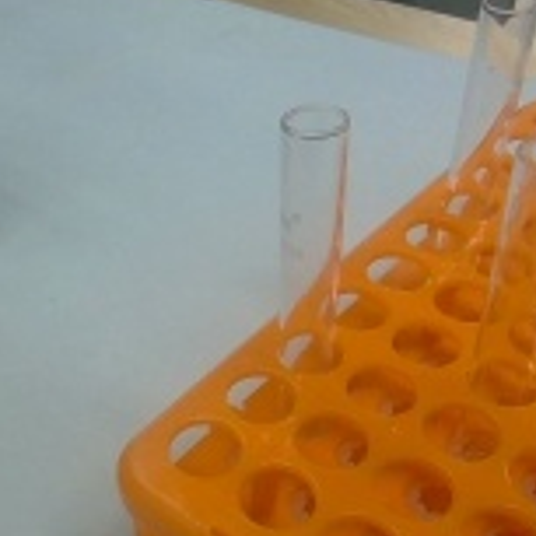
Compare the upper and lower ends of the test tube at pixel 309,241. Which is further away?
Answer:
lower
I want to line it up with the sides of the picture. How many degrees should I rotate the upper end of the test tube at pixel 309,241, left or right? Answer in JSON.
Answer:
{"turn": "left", "degrees": 2}
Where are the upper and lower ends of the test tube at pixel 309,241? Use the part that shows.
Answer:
315,106 and 304,369
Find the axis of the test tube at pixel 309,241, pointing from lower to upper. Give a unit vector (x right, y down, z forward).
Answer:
(-0.02, -0.78, -0.63)
